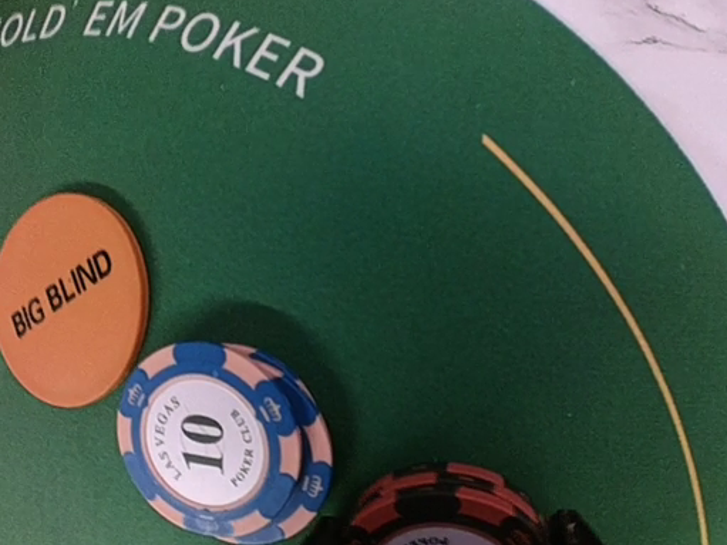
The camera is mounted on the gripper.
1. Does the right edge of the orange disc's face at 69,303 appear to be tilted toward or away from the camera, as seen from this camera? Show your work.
Normal (right, down, forward): [-0.10, -0.05, -0.99]
Result: Toward
